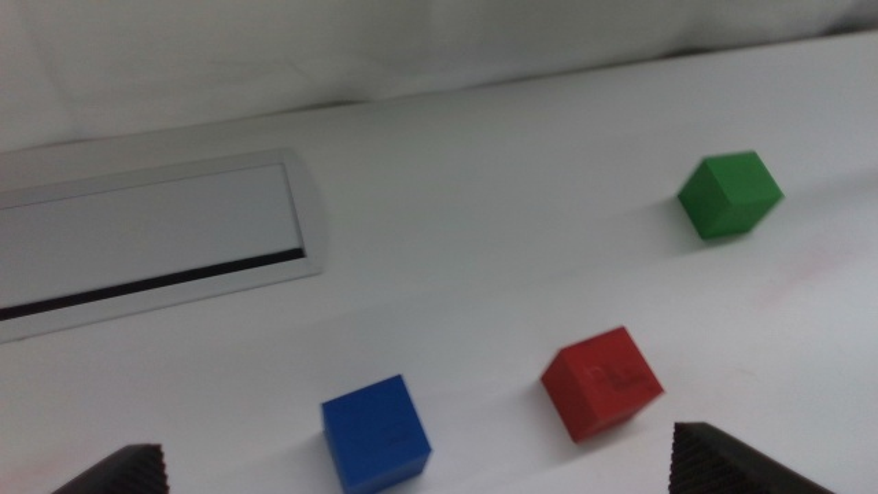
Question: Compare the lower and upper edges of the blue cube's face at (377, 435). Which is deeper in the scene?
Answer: the upper edge

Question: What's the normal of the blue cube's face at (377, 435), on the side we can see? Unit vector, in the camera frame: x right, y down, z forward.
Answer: [0.05, -0.43, -0.90]

